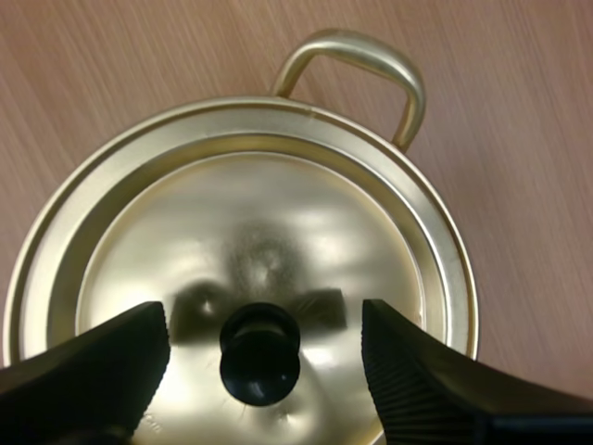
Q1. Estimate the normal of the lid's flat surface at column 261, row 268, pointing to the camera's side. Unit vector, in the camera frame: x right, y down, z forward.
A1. x=0.06, y=0.02, z=-1.00

